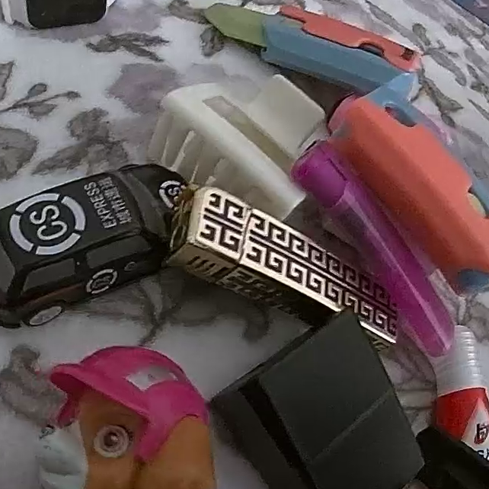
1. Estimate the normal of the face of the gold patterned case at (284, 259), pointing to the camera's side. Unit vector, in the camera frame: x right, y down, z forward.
x=0.55, y=-0.37, z=-0.75
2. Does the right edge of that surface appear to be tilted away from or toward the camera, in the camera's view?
Away from the camera.
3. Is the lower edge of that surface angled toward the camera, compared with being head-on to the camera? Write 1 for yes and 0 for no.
1
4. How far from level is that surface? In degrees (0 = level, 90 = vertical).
14°.
